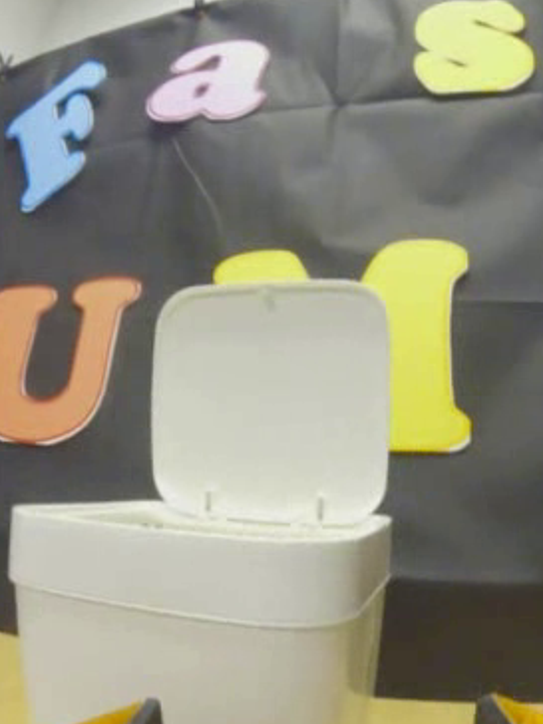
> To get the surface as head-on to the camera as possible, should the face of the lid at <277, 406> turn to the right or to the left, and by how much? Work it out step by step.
Normal (right, down, forward): [-0.31, -0.16, -0.94]
Result: turn it 18° to the right
